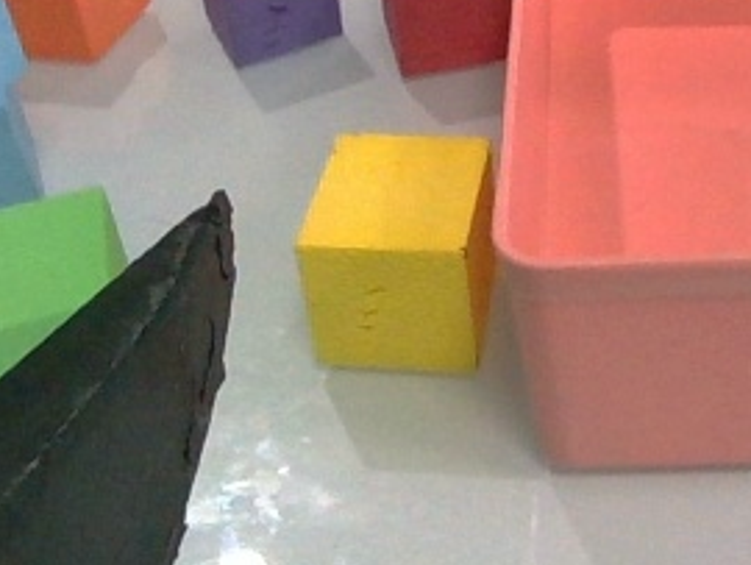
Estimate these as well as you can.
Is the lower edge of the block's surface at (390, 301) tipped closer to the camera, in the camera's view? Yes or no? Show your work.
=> Normal (right, down, forward): (-0.23, 0.72, -0.66)
Result: no
